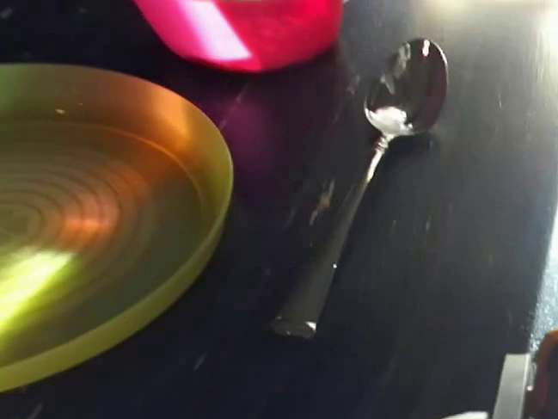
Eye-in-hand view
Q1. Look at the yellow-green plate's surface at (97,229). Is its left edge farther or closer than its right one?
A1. farther

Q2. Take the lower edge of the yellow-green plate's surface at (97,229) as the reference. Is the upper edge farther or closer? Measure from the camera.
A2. farther

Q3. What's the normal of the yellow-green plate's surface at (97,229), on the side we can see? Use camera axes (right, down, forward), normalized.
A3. x=-0.14, y=-0.72, z=-0.68

